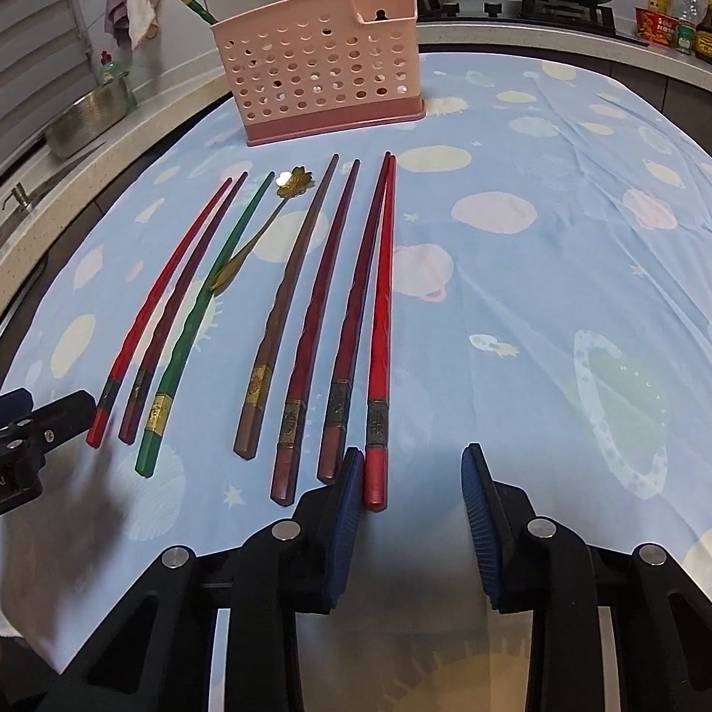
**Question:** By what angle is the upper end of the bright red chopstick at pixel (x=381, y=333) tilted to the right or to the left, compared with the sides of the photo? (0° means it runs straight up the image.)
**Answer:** right by 3 degrees

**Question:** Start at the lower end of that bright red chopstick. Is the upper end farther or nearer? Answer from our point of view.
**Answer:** farther

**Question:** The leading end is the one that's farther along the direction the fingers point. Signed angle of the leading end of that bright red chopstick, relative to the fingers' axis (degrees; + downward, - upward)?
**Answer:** -42

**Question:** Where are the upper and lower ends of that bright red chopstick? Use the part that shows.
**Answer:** (x=393, y=154) and (x=376, y=512)

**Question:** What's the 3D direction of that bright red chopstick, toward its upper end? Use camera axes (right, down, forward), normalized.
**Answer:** [0.07, -0.83, 0.56]

